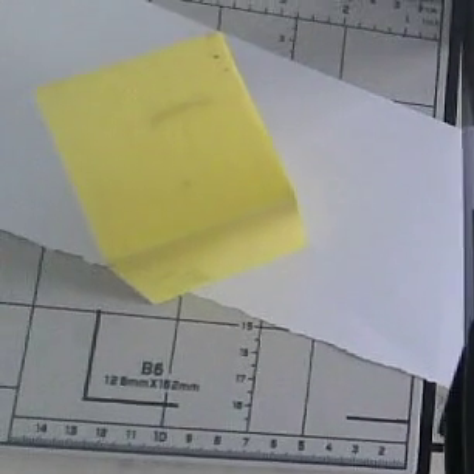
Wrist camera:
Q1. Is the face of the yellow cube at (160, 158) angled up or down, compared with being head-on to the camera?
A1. Up

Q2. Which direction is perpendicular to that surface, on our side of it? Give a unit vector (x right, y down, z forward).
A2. (-0.15, -0.29, -0.95)

